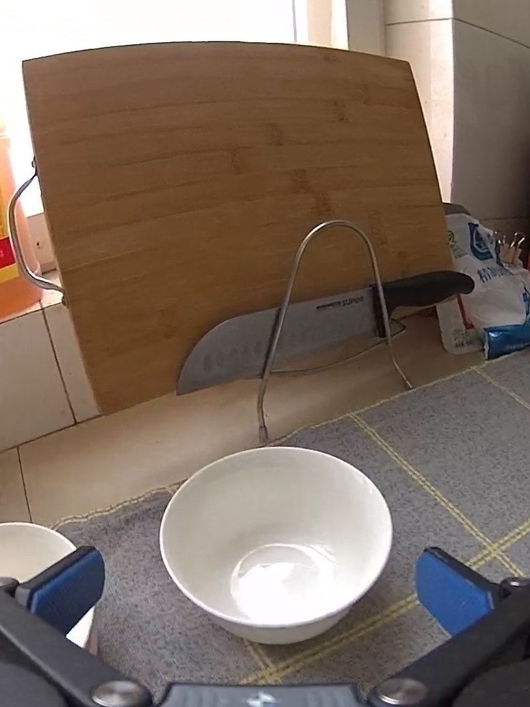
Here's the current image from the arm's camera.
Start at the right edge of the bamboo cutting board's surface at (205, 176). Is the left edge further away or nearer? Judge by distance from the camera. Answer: nearer
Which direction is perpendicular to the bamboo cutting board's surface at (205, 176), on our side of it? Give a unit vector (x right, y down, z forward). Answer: x=0.50, y=0.09, z=-0.86
